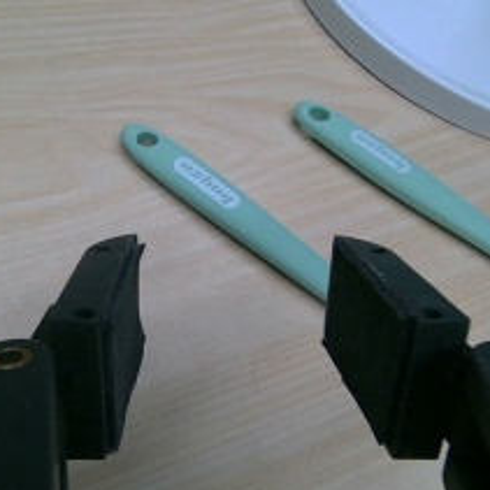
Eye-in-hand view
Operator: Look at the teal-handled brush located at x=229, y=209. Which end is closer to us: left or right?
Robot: The right end.
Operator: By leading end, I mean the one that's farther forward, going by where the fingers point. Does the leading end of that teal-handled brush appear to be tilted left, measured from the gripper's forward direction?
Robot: Yes.
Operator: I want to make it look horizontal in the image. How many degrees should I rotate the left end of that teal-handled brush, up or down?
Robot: Turn it down by 38 degrees.
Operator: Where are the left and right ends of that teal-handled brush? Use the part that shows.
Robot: x=124, y=128 and x=333, y=289
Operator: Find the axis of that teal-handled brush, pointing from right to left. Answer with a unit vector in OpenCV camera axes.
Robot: [-0.78, -0.61, 0.12]
